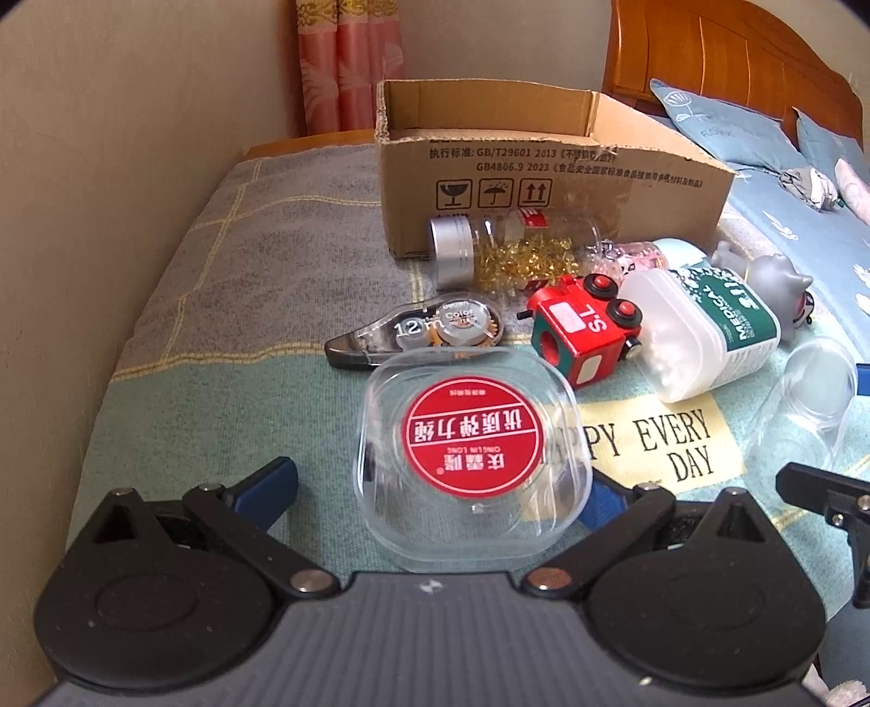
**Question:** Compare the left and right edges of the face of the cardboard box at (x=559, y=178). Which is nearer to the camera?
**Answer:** Left.

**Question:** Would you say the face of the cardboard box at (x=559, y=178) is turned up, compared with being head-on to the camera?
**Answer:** No.

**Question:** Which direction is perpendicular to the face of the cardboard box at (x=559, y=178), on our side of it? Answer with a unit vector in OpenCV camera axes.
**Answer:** x=0.14, y=0.73, z=-0.66

